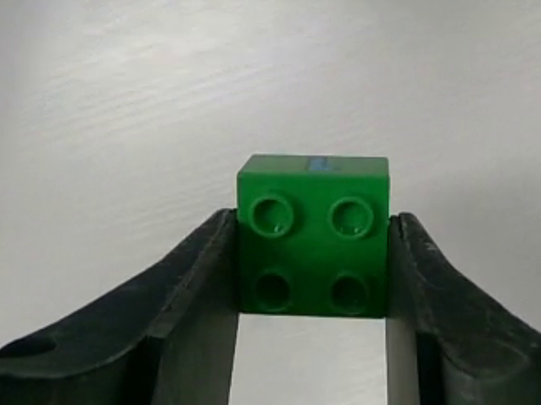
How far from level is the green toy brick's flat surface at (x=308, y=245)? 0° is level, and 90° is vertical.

4°

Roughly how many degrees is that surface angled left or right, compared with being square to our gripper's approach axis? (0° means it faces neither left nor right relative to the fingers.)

6° left

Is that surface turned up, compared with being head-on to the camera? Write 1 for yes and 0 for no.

0

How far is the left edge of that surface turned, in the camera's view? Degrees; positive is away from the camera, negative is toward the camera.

7

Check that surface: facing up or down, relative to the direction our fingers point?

Up

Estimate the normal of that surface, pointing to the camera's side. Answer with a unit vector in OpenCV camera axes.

[-0.17, 0.20, -0.96]

